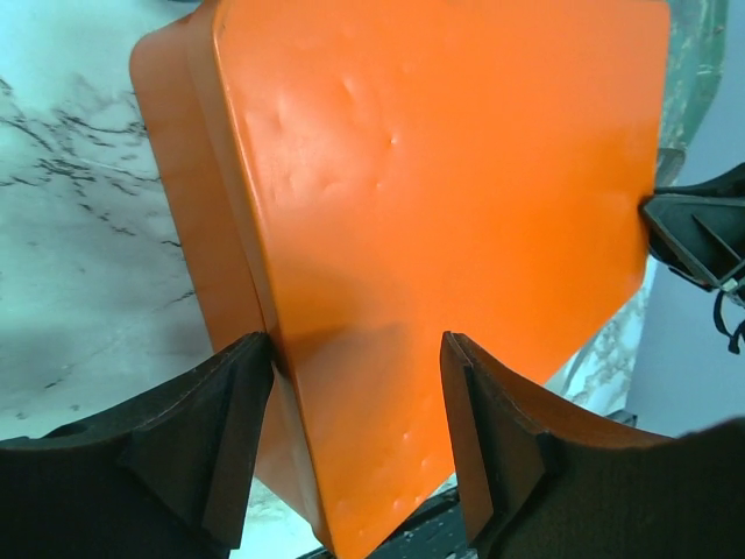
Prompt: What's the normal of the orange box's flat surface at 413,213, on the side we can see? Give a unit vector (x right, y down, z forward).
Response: [0.68, 0.18, -0.71]

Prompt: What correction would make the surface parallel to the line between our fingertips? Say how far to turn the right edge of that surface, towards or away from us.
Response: Turn it 44 degrees towards us.

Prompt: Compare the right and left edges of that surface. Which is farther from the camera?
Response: The right edge.

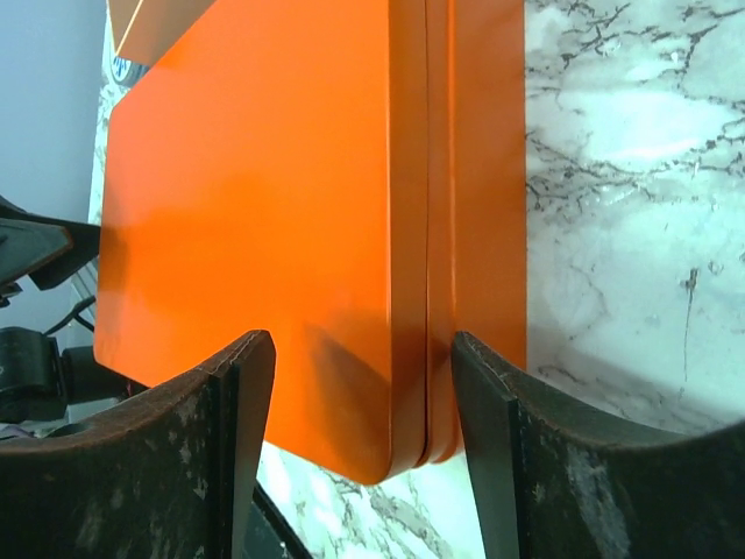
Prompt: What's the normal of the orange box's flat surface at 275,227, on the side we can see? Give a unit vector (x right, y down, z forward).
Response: [-0.71, -0.01, -0.70]

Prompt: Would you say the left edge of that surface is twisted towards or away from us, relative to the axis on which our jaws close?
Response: Away from us.

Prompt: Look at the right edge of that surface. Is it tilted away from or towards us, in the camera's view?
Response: Towards us.

